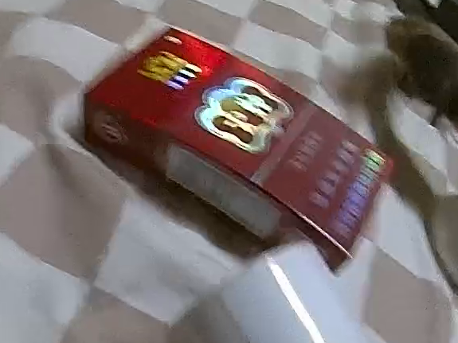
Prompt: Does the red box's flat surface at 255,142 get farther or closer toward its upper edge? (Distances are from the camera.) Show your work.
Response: Normal (right, down, forward): x=0.27, y=-0.62, z=-0.73
Result: Farther.

